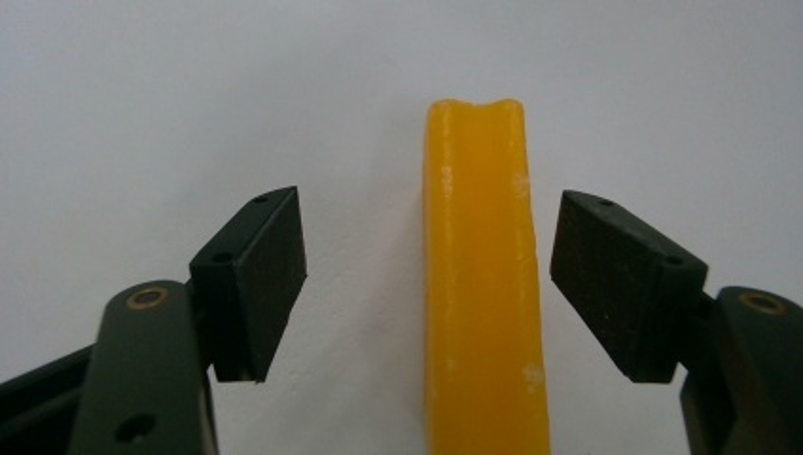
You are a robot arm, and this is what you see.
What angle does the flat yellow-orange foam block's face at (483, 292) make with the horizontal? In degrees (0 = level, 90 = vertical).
2°
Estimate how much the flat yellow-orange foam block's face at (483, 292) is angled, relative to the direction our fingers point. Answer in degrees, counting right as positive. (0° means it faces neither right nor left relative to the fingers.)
-3
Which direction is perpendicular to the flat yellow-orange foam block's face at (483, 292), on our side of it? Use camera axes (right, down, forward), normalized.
[-0.04, -0.29, -0.96]
